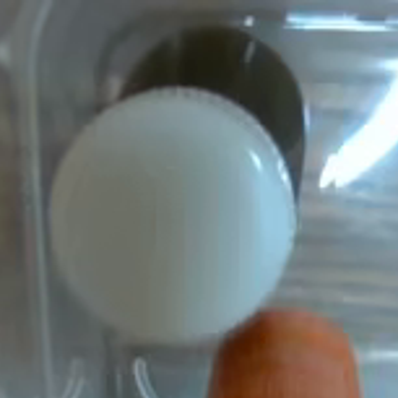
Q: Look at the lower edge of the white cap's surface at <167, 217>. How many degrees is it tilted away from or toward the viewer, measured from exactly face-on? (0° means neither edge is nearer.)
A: Away by 10 degrees.
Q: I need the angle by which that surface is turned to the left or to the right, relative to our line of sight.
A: Left by 6 degrees.
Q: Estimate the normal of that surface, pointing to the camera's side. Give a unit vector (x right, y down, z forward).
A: (-0.07, 0.15, -0.99)
